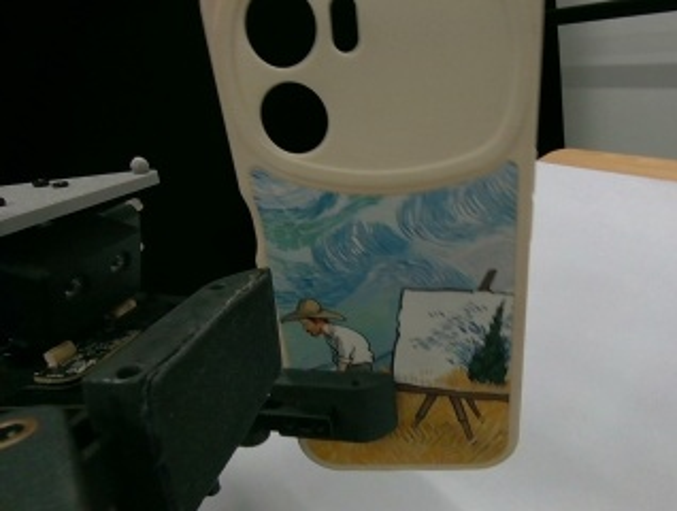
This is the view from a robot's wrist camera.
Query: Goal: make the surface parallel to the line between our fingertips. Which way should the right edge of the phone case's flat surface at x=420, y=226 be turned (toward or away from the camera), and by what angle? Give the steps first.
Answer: Normal (right, down, forward): [-0.26, 0.44, -0.86]
Line between the fingertips: [0.97, 0.01, -0.23]
Result: Turn it 3 degrees away from the camera.
